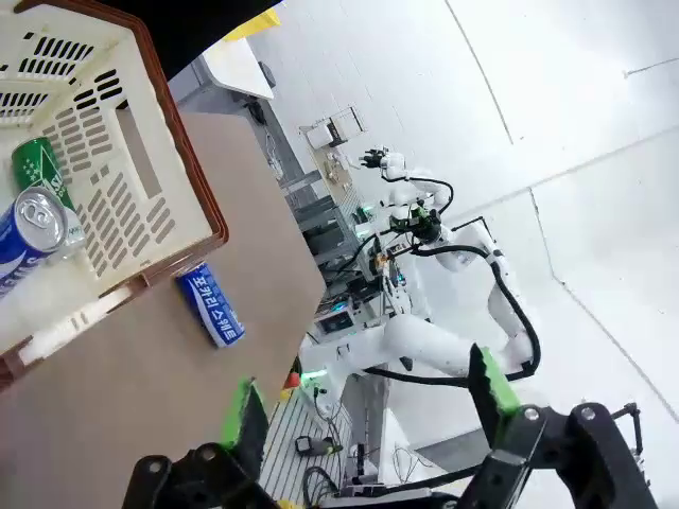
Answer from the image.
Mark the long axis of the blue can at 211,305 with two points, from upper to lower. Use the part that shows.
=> 189,269 and 235,341
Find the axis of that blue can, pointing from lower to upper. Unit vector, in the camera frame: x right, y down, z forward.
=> [-0.47, -0.86, -0.19]
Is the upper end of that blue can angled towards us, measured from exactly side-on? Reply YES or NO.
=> YES
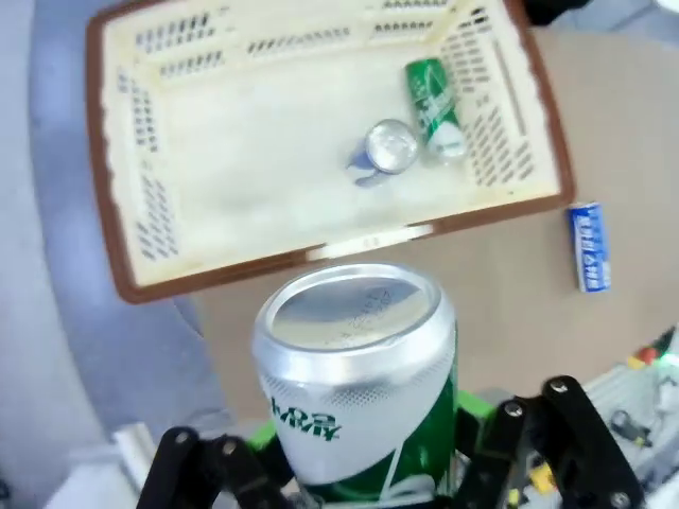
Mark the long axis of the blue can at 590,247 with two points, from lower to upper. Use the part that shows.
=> 596,292 and 583,202
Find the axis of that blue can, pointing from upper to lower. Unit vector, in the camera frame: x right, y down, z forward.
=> [0.23, 0.97, 0.06]
